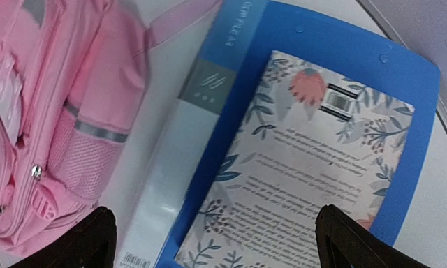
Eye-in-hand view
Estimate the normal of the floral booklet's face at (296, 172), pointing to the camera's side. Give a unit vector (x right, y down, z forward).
(-0.21, -0.09, -0.97)
